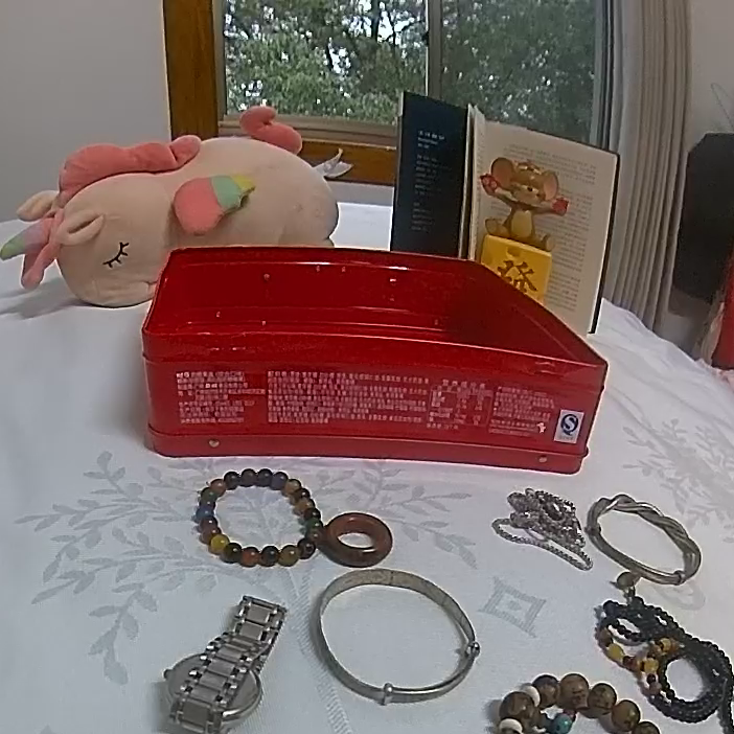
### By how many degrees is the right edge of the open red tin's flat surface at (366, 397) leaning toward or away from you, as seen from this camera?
11° away from me

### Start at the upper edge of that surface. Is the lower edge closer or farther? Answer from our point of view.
farther

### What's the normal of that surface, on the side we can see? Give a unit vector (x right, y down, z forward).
(0.18, 0.36, -0.92)

